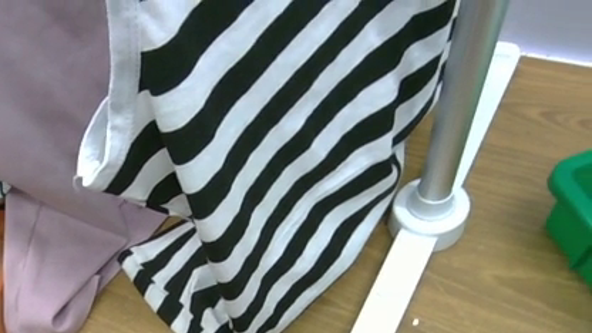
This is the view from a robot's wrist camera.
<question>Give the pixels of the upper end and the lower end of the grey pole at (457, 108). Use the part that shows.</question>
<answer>(487, 0) and (432, 202)</answer>
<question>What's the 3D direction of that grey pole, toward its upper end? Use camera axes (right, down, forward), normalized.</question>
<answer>[-0.07, -0.66, -0.75]</answer>
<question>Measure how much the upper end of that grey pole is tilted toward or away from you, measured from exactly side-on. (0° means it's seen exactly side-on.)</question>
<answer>Toward me by 45 degrees.</answer>
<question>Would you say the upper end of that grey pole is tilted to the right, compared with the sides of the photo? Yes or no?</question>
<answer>Yes.</answer>
